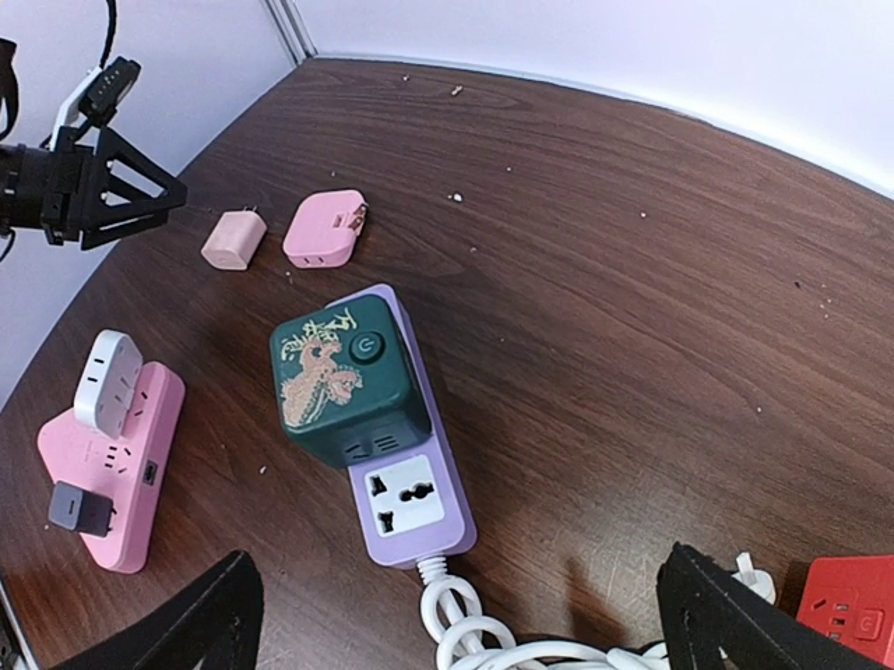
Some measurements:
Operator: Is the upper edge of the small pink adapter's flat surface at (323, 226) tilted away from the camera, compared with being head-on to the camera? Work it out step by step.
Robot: Normal (right, down, forward): [-0.20, -0.47, -0.86]
Result: Yes
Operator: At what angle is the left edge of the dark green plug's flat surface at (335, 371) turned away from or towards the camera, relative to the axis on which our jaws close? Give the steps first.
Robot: Normal (right, down, forward): [-0.11, -0.48, -0.87]
Line between the fingertips: [1.00, -0.02, -0.03]
Result: Away by 4 degrees
